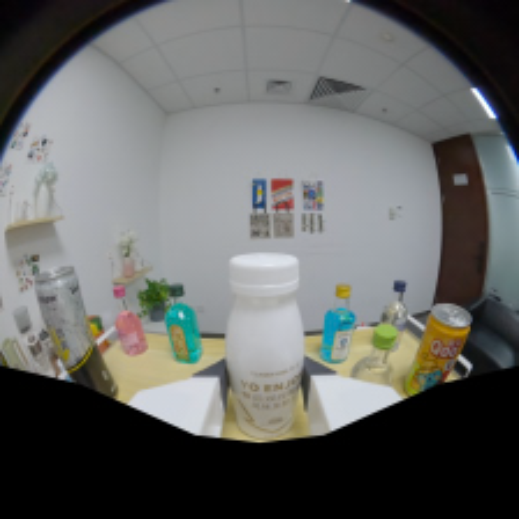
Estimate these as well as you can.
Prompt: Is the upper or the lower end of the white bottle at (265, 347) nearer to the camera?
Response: the upper end

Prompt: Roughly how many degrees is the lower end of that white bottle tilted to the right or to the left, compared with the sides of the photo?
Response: to the right by 2°

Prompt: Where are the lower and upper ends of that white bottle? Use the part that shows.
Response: (268, 437) and (261, 253)

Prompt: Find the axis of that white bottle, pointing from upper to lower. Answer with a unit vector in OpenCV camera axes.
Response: [0.04, 1.00, 0.08]

